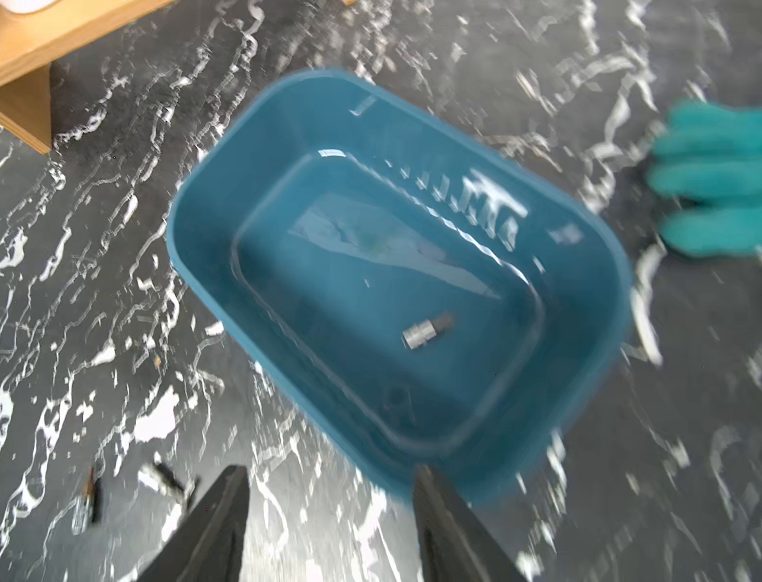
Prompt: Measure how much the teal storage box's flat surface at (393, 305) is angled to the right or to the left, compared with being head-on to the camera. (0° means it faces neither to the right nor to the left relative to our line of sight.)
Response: 1 deg to the left

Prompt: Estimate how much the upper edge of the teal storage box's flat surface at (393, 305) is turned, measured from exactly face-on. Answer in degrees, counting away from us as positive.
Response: 14

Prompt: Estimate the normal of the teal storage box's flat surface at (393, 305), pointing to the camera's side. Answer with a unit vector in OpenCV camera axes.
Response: (-0.05, -0.29, -0.96)

